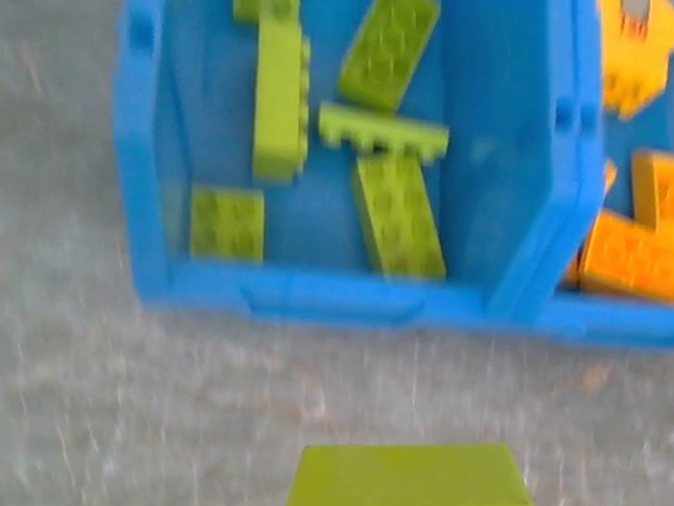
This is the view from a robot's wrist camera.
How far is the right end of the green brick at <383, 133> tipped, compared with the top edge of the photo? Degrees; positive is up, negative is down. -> -11
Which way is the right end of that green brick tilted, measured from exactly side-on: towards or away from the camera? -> away
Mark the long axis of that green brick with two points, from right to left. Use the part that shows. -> <447, 145> and <318, 121>
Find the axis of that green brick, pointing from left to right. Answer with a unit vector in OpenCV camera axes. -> (0.99, 0.13, 0.10)
